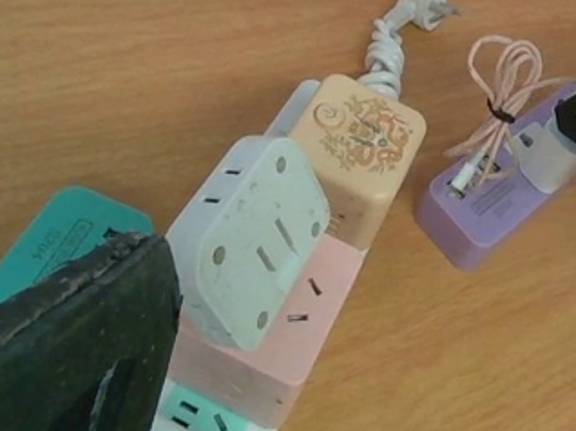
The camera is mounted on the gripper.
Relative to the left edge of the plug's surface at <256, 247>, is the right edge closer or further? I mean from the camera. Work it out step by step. Normal (right, down, forward): [0.80, 0.12, -0.59]
Result: further
